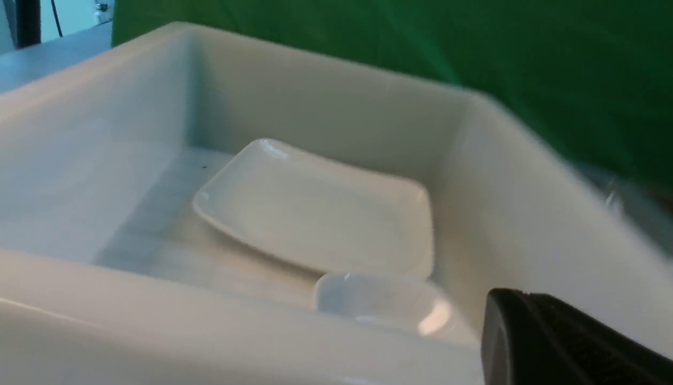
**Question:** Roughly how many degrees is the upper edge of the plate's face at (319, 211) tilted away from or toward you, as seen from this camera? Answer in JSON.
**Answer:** {"direction": "away", "degrees": 60}

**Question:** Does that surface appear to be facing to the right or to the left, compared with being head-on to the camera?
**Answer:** Right.

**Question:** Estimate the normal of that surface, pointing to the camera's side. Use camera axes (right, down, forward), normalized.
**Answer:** [0.29, -0.85, -0.44]

